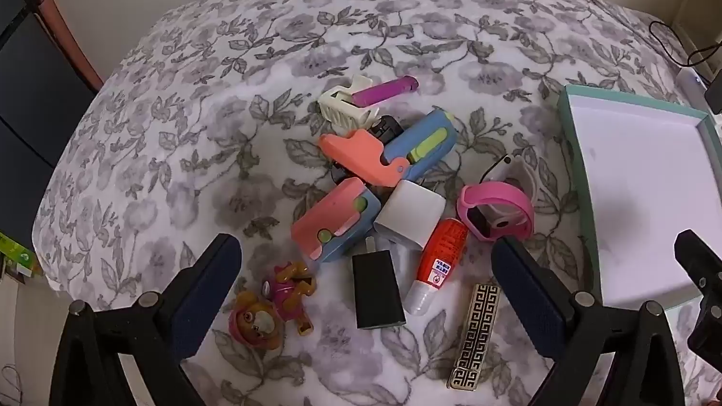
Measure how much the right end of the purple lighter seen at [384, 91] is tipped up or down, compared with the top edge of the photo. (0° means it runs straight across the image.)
18° up
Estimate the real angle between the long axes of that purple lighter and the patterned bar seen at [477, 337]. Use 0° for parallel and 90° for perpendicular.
38°
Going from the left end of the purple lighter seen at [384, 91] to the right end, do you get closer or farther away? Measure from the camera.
farther away
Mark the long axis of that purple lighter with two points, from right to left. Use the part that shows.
[417, 80] and [351, 102]
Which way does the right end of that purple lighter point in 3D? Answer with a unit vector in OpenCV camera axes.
[0.77, -0.45, 0.46]
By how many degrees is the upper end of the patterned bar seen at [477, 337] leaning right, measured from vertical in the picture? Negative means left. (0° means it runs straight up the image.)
15
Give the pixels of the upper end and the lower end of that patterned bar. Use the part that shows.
[489, 283] and [461, 390]
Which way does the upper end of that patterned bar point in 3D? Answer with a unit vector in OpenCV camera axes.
[0.29, -0.89, 0.34]
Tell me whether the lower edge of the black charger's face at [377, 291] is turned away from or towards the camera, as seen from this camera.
towards the camera
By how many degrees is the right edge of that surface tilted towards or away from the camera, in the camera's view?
7° towards the camera
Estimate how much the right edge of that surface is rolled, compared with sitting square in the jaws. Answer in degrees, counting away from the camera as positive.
-9
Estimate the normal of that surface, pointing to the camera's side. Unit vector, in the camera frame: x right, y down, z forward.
[-0.16, -0.47, -0.87]
